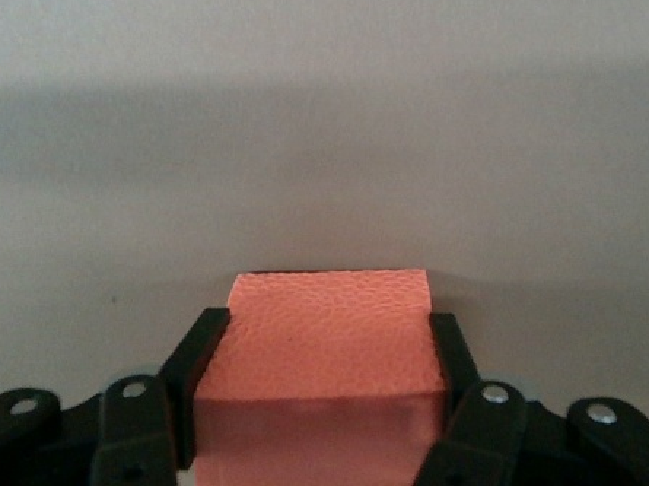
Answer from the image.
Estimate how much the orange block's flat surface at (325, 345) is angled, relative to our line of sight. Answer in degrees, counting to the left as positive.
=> 4
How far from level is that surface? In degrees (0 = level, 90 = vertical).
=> 87°
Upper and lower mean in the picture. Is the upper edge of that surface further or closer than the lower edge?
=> Further
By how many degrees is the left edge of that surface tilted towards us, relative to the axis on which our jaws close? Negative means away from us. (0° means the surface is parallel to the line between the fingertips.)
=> 0
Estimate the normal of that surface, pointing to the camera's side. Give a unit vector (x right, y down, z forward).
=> x=-0.04, y=-0.89, z=-0.45
